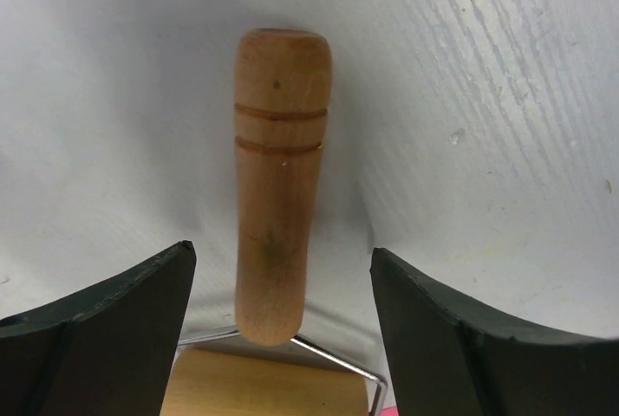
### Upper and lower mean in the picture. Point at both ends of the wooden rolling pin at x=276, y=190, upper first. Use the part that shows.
x=282, y=29 and x=270, y=345

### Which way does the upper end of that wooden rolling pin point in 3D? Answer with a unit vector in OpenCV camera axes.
x=0.08, y=-0.88, z=-0.46

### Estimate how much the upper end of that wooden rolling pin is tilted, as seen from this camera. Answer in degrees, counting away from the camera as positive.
-30

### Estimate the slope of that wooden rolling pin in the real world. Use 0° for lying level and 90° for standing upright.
2°.

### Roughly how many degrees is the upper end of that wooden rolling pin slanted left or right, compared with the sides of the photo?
Right by 2°.

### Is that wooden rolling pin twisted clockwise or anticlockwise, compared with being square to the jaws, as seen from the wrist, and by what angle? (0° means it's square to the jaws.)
Clockwise by 3°.

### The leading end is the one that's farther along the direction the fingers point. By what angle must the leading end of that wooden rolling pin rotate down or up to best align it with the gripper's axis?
Turn it down by 68°.

